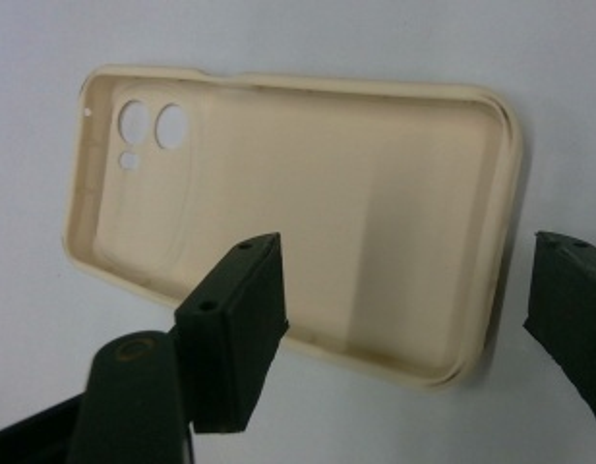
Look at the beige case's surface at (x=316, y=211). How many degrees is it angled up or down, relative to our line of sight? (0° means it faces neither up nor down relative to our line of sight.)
up by 3°
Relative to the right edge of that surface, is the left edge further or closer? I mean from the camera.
further
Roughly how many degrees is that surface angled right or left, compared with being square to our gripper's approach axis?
left by 25°
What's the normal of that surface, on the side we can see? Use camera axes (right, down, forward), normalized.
x=-0.56, y=0.00, z=-0.83
